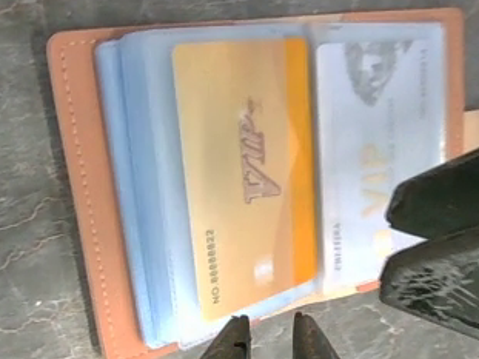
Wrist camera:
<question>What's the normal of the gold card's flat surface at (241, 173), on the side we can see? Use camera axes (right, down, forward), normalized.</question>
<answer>[0.47, 0.15, -0.87]</answer>
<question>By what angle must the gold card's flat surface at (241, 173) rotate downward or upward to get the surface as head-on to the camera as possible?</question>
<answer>Turn it up by 9°</answer>
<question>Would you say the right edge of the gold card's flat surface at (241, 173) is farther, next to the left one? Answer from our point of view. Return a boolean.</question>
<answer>True</answer>
